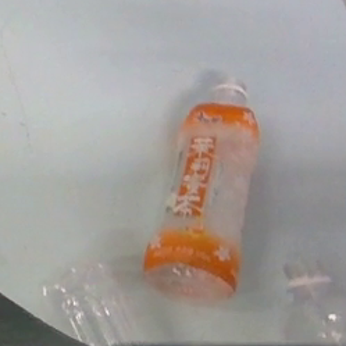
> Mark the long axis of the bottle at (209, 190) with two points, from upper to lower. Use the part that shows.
(227, 80) and (190, 299)
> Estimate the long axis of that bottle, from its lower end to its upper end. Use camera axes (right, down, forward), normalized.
x=0.15, y=-0.82, z=0.56
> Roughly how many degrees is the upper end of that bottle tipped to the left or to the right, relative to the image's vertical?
10° to the right
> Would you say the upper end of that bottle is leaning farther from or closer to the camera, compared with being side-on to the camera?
Farther from the camera
